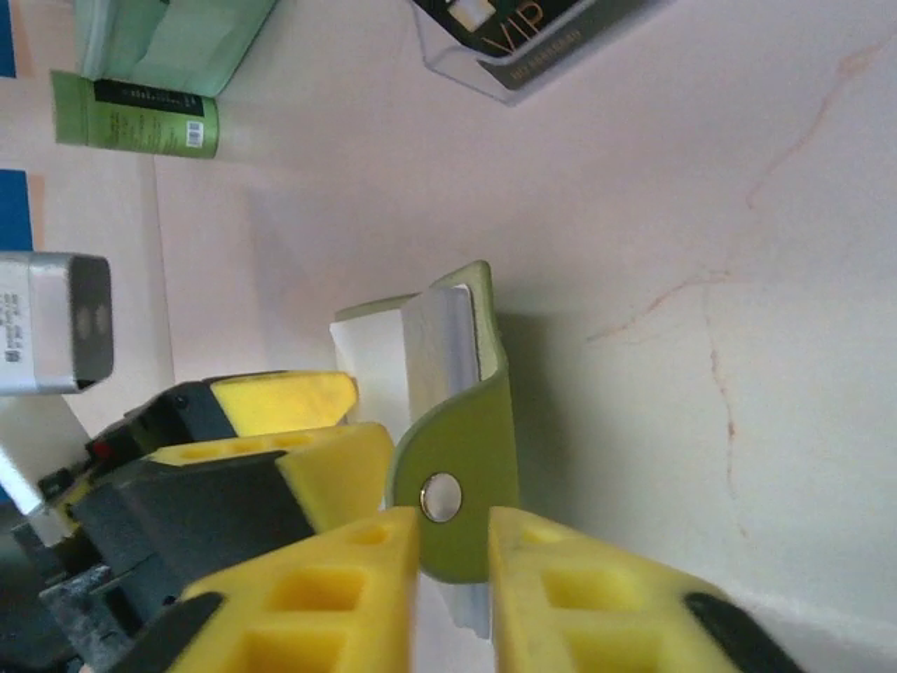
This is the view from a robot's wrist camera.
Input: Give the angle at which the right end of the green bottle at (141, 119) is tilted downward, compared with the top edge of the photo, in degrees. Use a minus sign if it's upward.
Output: 6
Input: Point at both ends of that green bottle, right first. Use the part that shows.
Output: (217, 128) and (53, 110)
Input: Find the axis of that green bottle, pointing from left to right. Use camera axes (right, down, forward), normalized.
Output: [0.81, -0.10, 0.58]
